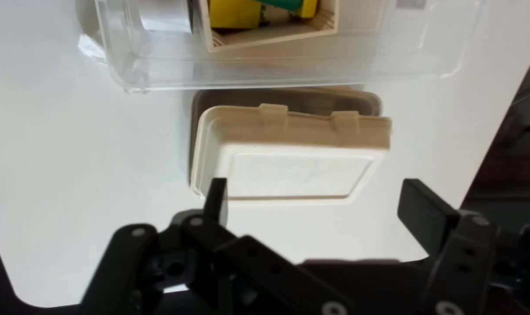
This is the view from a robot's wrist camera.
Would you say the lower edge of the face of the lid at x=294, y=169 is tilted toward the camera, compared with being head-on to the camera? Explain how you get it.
Normal (right, down, forward): [0.18, 0.73, -0.66]
Result: No.

